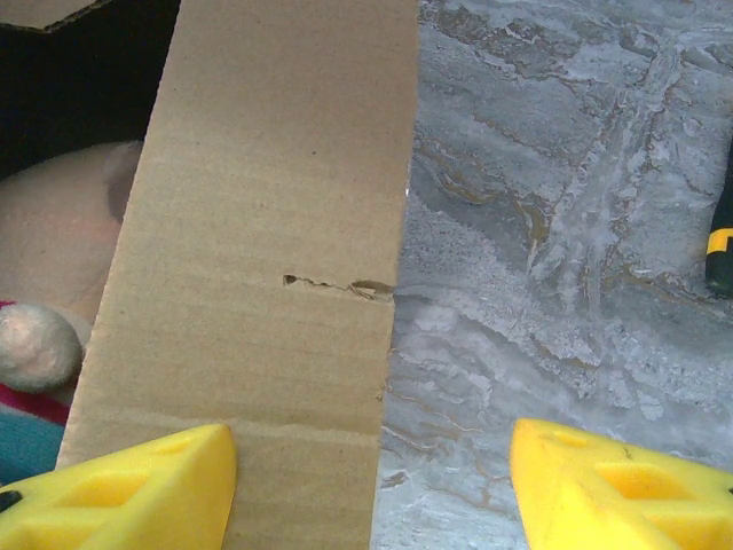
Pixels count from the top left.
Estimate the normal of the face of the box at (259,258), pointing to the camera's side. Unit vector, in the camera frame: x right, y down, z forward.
(0.15, -0.22, -0.96)
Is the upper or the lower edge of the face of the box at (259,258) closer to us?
Lower
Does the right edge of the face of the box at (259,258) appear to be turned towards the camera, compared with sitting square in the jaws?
No
